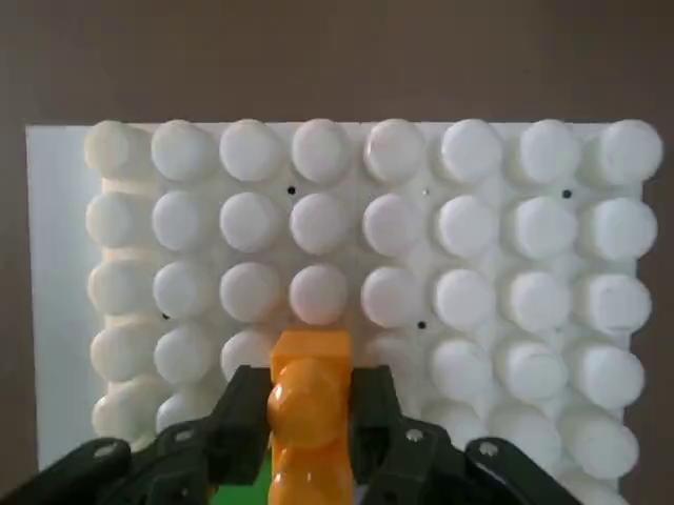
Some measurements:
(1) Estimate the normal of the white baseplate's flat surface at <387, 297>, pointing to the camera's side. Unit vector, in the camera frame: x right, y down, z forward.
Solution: x=-0.10, y=0.07, z=-0.99
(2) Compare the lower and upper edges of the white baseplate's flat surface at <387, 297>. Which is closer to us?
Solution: Upper.
